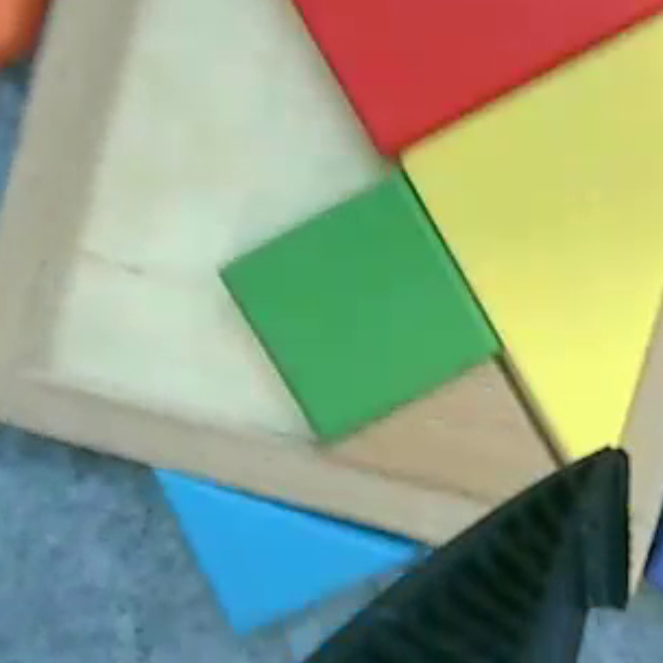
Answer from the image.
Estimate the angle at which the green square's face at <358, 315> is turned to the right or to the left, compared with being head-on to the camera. 17 degrees to the left
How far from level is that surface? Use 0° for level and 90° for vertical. 3 degrees
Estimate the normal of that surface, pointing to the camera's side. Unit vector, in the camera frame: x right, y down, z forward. [-0.31, 0.11, -0.95]
